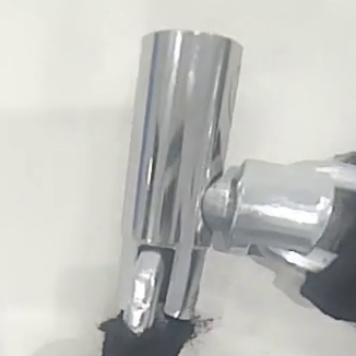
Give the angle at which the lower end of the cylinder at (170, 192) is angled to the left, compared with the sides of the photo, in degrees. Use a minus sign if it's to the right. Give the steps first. Ends: lower (153, 328); upper (190, 31)
Result: 7
